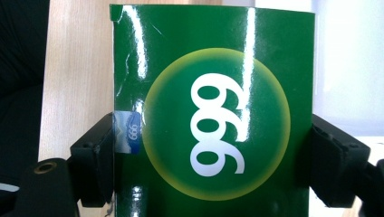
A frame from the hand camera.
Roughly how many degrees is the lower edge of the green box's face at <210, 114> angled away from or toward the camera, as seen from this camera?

away by 6 degrees

